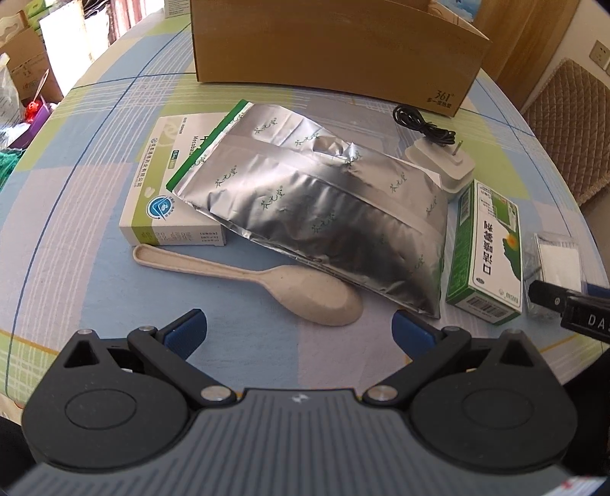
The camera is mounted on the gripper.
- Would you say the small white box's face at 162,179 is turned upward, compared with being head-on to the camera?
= Yep.
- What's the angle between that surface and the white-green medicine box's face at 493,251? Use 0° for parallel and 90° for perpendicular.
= 1°.
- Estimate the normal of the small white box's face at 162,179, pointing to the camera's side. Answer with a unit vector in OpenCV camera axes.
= x=0.14, y=-0.48, z=-0.87
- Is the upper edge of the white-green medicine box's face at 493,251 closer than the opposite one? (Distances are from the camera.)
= Nope.
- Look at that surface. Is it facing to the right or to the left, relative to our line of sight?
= Right.
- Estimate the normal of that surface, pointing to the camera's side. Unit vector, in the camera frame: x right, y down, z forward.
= x=0.12, y=-0.48, z=-0.87
